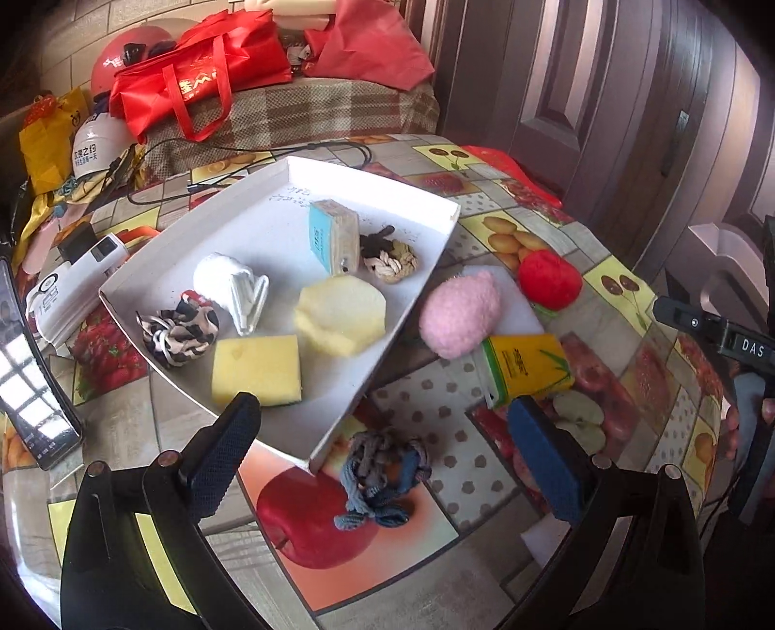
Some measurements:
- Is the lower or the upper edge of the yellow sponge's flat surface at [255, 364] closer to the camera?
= The lower edge
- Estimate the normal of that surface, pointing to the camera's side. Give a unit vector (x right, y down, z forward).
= x=0.17, y=-0.57, z=-0.81
